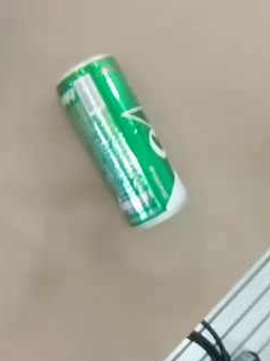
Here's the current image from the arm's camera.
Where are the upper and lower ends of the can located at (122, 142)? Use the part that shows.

(82, 62) and (163, 221)

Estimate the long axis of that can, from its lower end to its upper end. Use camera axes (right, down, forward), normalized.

[-0.47, -0.88, -0.03]

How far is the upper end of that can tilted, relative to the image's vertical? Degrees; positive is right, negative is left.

-27

